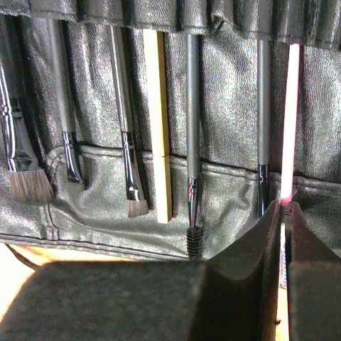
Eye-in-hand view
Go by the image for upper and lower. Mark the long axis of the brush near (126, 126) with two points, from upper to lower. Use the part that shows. (115, 27) and (137, 216)
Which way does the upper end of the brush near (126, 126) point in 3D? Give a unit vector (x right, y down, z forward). x=-0.06, y=-0.92, z=-0.38
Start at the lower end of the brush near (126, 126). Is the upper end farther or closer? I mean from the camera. Closer.
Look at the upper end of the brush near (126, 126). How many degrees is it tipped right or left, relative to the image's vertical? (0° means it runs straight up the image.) Left by 7°.
